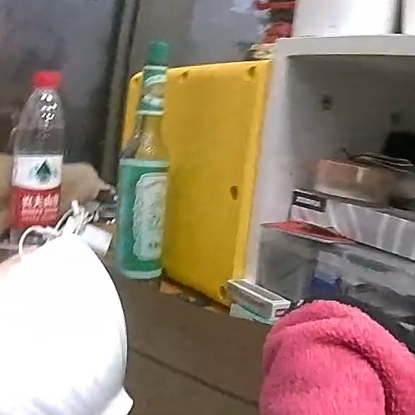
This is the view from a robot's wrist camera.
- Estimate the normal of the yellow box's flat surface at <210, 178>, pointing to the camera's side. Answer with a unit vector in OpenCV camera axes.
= (-0.76, -0.01, -0.65)
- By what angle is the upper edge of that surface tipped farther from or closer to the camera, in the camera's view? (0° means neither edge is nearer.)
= 4 degrees farther from the camera.
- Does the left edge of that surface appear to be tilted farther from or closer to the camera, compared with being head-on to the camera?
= Farther from the camera.
